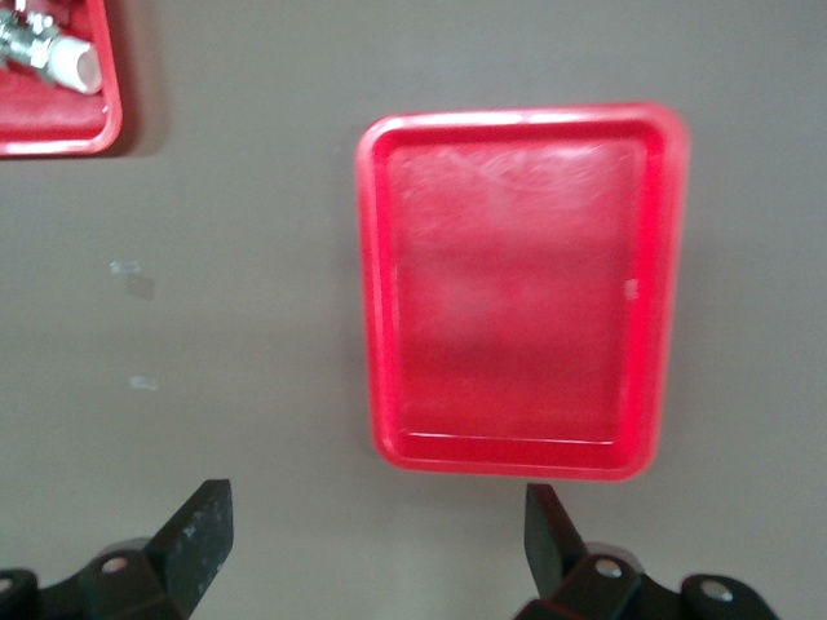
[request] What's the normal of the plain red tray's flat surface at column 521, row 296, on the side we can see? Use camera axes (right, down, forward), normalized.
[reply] [-0.16, 0.26, -0.95]
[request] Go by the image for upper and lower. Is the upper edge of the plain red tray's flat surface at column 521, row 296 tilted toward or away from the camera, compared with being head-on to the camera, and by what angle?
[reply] 14° toward the camera
